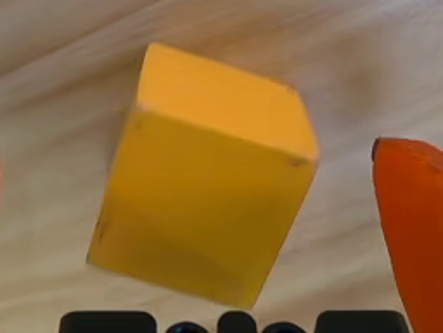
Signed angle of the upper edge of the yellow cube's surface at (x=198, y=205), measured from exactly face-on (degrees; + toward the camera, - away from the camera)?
30
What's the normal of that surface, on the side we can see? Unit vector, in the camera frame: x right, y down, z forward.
[-0.01, 0.46, -0.89]
